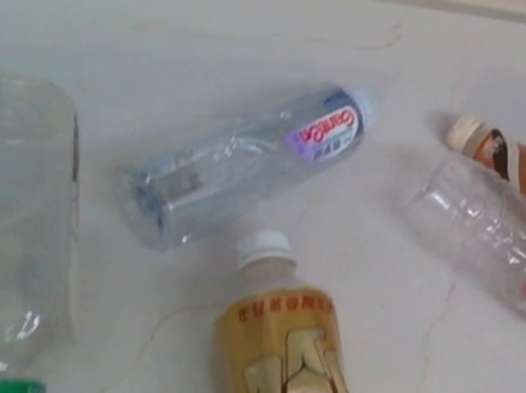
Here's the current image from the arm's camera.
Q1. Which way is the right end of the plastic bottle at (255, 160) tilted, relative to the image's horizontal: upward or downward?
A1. Up

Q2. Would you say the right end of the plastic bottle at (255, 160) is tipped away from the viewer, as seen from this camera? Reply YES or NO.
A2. YES

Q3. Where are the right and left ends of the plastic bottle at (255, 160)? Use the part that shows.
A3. (370, 103) and (129, 222)

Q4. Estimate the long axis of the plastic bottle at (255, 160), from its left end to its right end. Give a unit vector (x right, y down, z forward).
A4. [0.79, -0.45, 0.42]

